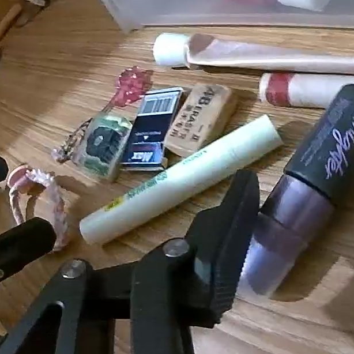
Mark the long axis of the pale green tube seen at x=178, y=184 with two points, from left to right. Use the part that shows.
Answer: x=82, y=239 and x=275, y=127
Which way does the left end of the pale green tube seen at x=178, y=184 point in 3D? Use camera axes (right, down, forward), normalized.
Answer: (-0.84, 0.48, 0.26)
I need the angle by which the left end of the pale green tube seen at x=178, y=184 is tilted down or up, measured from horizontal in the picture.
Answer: 30° down
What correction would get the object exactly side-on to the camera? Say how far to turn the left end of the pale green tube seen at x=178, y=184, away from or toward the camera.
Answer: turn it 17° toward the camera
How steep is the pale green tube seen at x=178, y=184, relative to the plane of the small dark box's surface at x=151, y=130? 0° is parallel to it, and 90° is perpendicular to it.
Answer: 0°
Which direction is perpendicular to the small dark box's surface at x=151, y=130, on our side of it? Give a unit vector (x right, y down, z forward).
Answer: (-0.49, -0.44, -0.75)
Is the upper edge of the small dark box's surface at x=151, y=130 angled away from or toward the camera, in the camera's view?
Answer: away
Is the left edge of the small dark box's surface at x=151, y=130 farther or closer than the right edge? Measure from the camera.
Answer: farther
